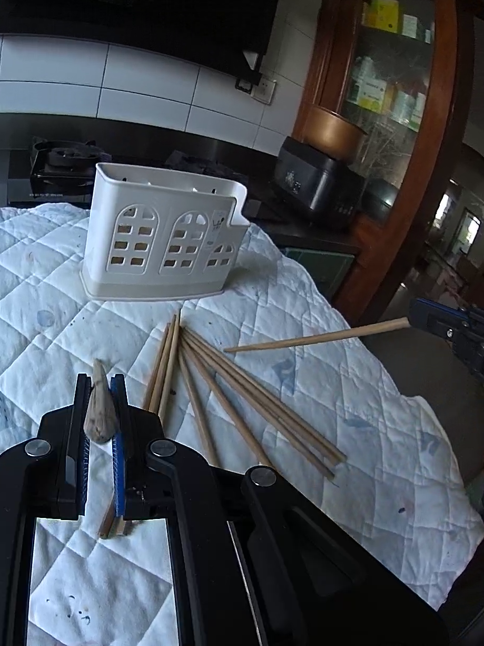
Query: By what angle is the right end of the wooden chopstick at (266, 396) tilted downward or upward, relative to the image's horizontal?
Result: Downward by 39°.
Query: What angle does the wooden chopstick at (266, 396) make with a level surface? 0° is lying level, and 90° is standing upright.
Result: 1°.
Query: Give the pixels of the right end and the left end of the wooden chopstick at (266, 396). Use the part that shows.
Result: (344, 462) and (184, 330)
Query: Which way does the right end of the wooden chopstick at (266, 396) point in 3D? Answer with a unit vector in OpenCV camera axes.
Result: x=0.80, y=0.58, z=-0.14
